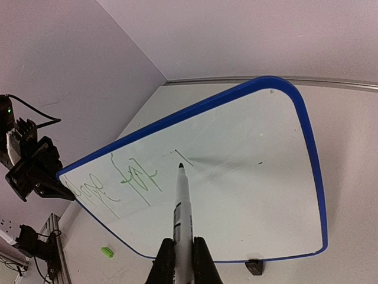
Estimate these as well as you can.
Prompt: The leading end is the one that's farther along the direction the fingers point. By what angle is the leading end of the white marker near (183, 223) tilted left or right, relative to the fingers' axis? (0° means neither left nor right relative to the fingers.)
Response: Left by 1°.

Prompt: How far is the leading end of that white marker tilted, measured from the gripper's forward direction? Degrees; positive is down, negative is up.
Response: 2

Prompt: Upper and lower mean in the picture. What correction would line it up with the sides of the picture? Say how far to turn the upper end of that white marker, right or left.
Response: Turn it right by 1°.

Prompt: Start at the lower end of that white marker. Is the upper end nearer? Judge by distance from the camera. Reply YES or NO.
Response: NO

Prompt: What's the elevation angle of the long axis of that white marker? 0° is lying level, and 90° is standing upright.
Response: 16°.

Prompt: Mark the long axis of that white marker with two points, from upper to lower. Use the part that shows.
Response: (182, 163) and (183, 283)

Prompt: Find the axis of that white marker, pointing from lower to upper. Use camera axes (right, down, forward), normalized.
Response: [-0.03, -0.41, 0.91]

